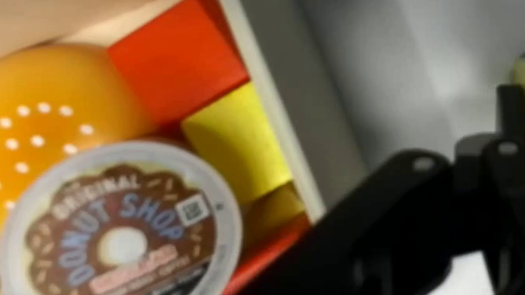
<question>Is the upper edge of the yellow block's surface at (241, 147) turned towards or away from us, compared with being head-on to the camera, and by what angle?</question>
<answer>towards us by 8 deg</answer>
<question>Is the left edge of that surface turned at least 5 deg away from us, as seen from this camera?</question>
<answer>yes</answer>
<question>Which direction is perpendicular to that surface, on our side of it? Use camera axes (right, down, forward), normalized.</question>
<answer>[-0.33, 0.13, -0.93]</answer>
